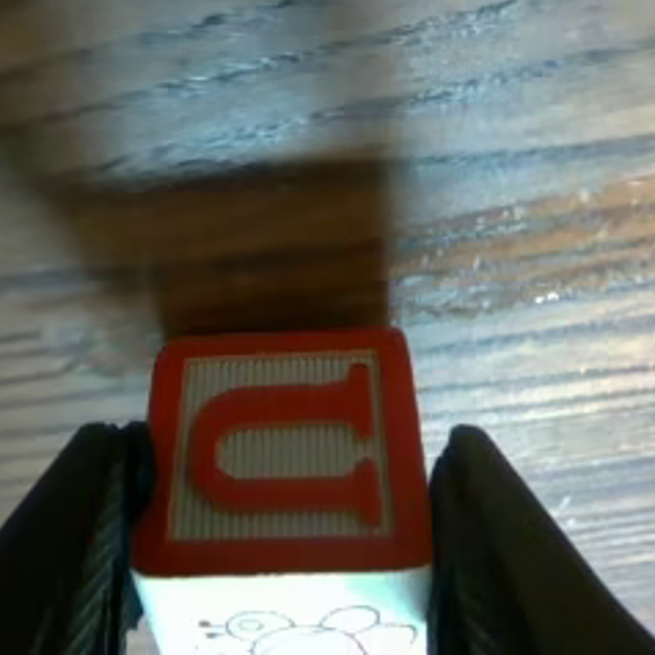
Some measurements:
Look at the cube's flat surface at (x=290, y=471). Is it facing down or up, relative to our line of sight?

up

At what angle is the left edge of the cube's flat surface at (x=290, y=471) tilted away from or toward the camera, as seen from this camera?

away by 4 degrees

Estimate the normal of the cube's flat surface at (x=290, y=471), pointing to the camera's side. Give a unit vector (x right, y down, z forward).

[-0.04, -0.55, -0.83]

